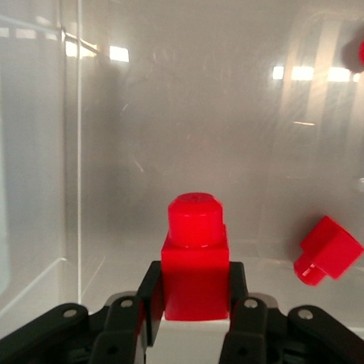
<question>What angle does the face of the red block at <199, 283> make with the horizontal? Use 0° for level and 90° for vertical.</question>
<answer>8°</answer>
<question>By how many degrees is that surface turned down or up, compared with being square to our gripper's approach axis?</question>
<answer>3° down</answer>
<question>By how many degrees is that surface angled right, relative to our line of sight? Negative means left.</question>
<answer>-1</answer>
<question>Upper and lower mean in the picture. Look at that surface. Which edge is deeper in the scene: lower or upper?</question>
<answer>the lower edge</answer>
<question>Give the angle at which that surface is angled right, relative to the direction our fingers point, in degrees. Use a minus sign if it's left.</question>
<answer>2</answer>
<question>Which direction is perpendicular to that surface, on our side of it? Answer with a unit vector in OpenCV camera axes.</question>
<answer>(-0.08, 0.16, -0.98)</answer>
